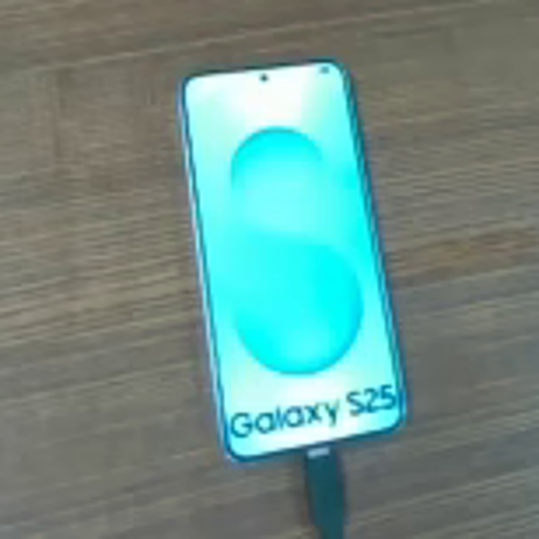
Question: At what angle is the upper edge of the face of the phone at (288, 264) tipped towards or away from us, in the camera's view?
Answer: 6° away

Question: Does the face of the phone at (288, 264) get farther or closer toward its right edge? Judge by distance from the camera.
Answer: farther

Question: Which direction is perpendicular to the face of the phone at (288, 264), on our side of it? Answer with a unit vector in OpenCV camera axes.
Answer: x=0.15, y=-0.10, z=-0.98

